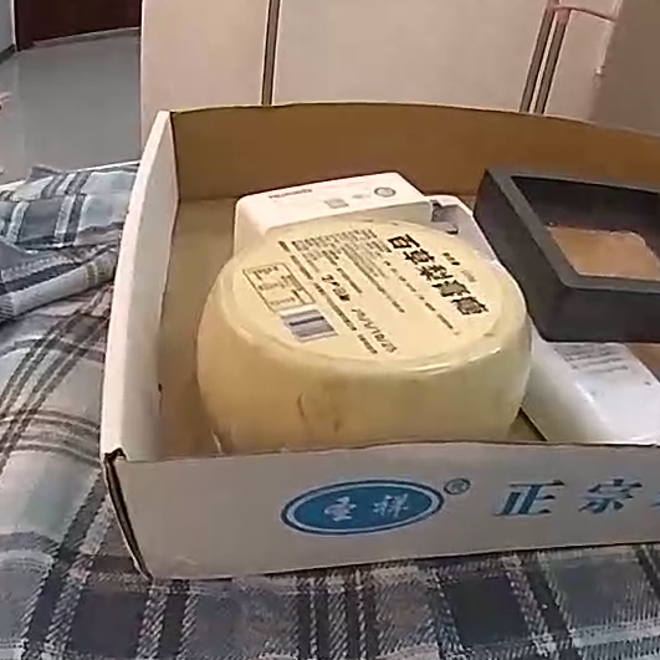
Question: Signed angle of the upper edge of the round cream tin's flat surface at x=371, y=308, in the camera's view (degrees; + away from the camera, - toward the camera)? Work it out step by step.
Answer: Normal (right, down, forward): [0.05, -0.81, -0.58]
Result: 56

